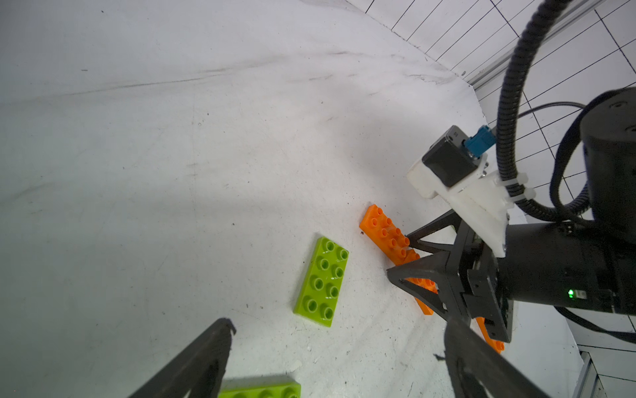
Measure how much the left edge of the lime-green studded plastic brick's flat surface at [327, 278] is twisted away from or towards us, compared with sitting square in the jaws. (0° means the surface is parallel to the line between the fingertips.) 32° towards
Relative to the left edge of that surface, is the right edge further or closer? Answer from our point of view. Further
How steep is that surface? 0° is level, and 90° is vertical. 2°
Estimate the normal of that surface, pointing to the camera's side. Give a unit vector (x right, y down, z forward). [0.49, -0.36, -0.79]
